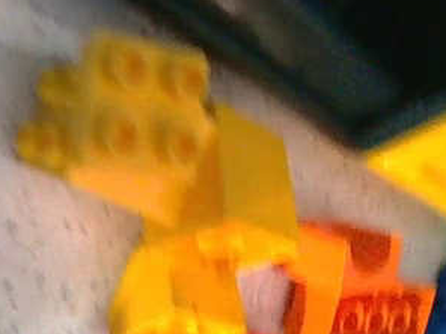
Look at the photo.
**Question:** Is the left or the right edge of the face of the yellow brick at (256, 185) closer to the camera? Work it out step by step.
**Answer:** Normal (right, down, forward): x=0.72, y=-0.39, z=-0.57
Result: The left edge.

